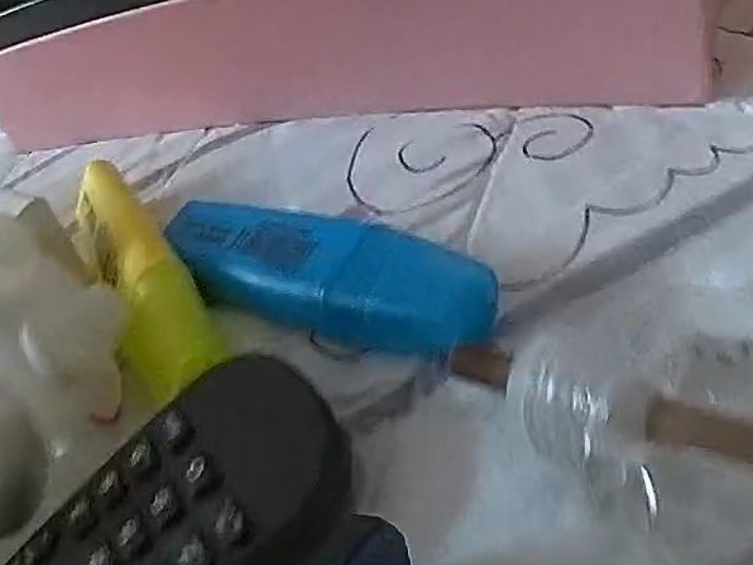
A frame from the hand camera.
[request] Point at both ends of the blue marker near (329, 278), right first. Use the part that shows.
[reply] (495, 322) and (166, 232)
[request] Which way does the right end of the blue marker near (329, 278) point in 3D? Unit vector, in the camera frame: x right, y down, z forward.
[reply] [0.76, 0.19, -0.62]
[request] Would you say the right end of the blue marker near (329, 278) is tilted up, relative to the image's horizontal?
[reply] no
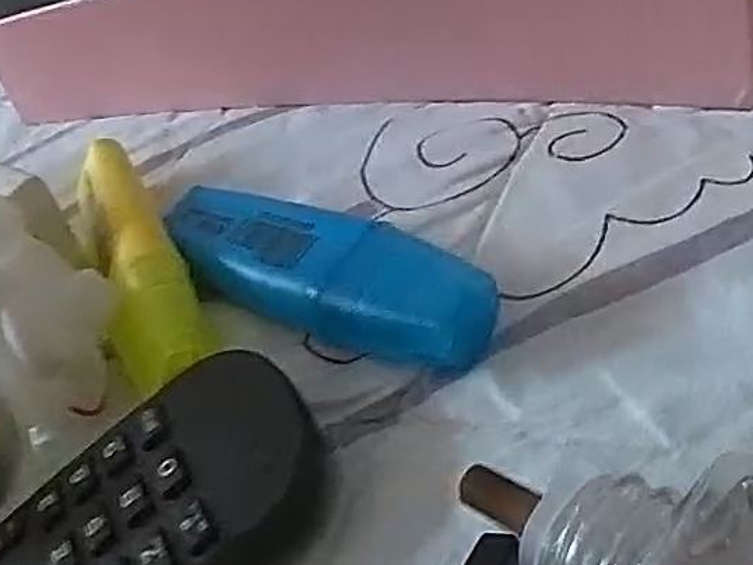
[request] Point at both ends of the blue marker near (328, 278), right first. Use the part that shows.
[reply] (491, 339) and (168, 214)
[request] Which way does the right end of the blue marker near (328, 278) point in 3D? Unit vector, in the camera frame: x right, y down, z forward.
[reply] [0.70, 0.25, -0.67]
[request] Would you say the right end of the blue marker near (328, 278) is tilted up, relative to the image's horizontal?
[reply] no
